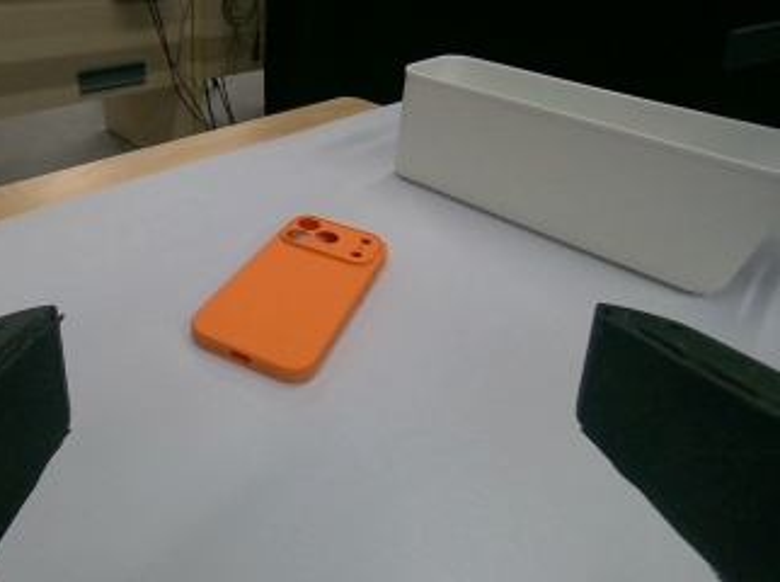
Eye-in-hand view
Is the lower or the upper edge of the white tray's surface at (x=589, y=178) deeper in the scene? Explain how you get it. Normal (right, down, forward): x=-0.56, y=0.43, z=-0.70
Result: the lower edge
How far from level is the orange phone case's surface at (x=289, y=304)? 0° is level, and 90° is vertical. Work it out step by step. Normal (right, down, forward): x=0.20, y=-0.79, z=-0.59
Up: x=0.19, y=-0.80, z=-0.57
Result: 1 degree
